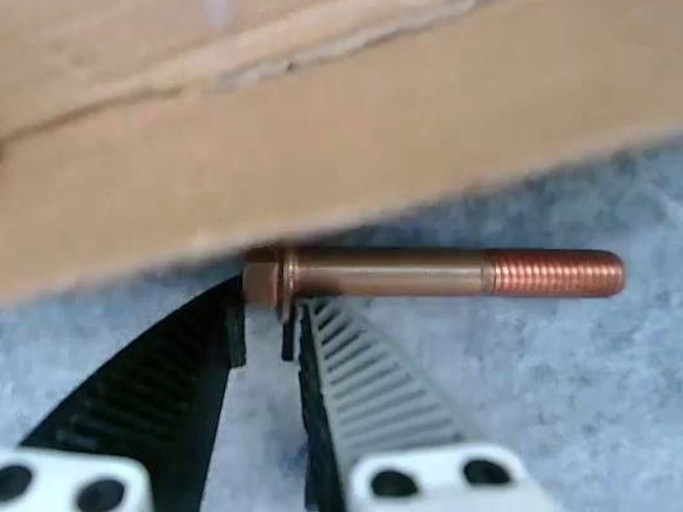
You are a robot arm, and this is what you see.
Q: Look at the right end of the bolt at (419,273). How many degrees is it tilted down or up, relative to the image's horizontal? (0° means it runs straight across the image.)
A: 0 degrees
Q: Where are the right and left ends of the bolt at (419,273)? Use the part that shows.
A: (625,272) and (243,274)
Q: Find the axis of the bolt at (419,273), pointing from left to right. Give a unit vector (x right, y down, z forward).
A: (1.00, -0.02, -0.02)
